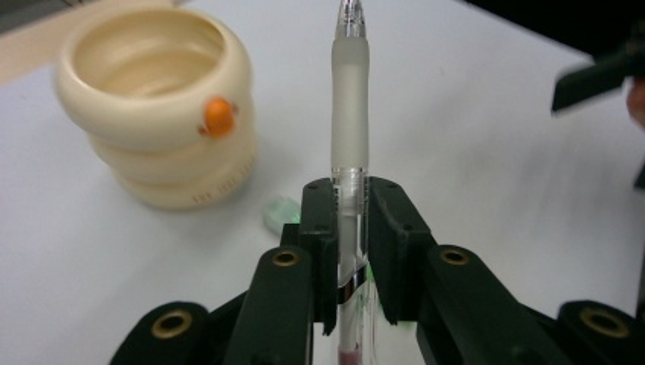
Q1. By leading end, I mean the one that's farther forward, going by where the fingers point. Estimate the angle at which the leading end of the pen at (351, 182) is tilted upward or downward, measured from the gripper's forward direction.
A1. 74 degrees up

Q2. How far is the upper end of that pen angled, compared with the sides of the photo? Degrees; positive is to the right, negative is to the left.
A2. -1

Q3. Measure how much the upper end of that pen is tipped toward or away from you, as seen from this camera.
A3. 1 degree toward

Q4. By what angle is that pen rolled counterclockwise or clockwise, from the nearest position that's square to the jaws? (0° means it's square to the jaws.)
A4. 1 degree CCW

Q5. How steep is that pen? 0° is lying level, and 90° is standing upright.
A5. 33 degrees

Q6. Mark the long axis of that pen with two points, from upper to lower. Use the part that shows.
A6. (348, 0) and (352, 364)

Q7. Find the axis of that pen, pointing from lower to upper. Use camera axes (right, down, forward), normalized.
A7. x=-0.01, y=-1.00, z=-0.02

